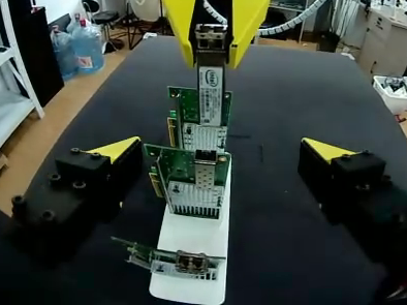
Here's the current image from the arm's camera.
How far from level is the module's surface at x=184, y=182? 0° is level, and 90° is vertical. 85°
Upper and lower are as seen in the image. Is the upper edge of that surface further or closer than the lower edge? closer
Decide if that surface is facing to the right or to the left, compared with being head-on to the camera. left
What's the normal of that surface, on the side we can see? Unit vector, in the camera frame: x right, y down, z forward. (-0.12, 0.74, -0.66)
